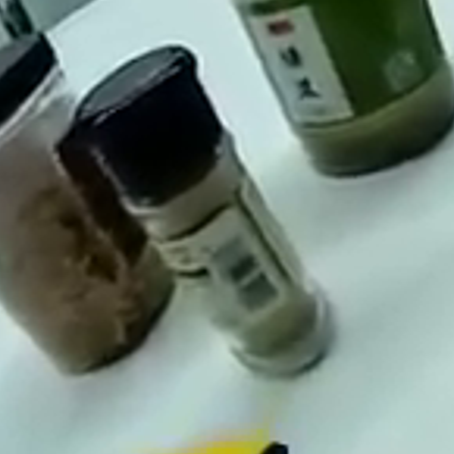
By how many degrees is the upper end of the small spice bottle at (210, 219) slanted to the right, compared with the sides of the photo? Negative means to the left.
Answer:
-32
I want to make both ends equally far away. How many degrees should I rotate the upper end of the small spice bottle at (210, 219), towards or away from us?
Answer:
Turn it 29° away from us
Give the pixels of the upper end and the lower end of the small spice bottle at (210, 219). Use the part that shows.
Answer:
(124, 65) and (310, 366)
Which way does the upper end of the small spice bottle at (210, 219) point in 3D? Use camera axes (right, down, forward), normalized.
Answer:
(-0.48, -0.74, -0.48)
